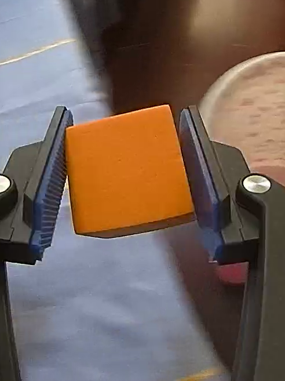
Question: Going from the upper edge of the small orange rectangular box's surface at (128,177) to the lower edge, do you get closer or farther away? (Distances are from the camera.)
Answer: closer

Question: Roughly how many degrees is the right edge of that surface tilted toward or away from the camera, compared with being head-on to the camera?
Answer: toward by 7 degrees

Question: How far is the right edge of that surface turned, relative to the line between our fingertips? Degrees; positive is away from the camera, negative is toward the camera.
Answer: -8

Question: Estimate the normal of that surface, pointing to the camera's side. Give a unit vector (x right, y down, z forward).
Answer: (-0.09, -0.17, -0.98)

